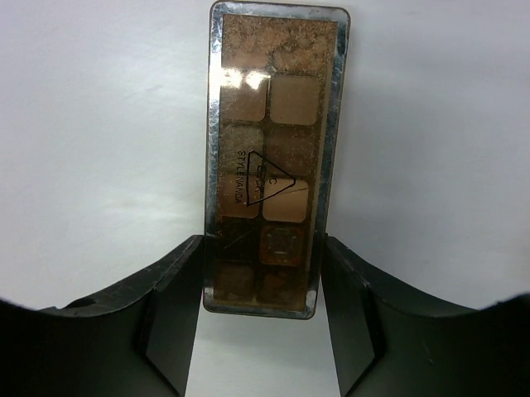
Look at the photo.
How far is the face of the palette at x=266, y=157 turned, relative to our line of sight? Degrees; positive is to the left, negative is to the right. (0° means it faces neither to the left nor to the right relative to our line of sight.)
1
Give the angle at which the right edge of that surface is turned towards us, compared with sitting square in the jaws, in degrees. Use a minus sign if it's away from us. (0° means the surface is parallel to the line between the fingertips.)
1
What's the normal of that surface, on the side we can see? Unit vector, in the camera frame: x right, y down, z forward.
[-0.03, 0.24, -0.97]
